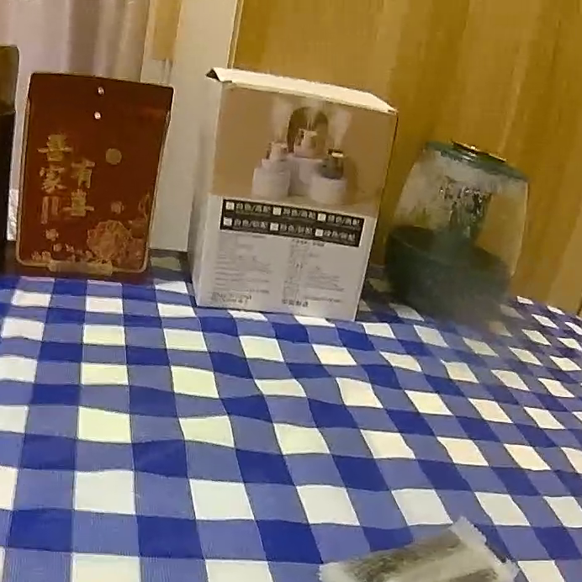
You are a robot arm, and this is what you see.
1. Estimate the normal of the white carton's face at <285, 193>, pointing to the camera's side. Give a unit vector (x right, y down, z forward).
(0.19, 0.36, -0.91)
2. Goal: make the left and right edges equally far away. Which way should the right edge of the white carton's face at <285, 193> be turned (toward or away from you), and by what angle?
Turn it toward me by 11 deg.
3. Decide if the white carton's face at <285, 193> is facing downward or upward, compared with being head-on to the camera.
Down.
